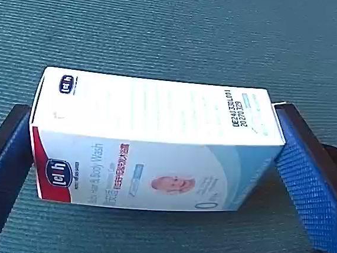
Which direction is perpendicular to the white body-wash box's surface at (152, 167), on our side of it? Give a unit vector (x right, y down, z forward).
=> [0.07, 0.75, -0.66]
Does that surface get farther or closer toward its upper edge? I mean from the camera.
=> Closer.
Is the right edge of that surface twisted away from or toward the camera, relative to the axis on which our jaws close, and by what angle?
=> 2° away.
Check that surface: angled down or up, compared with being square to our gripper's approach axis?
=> Down.
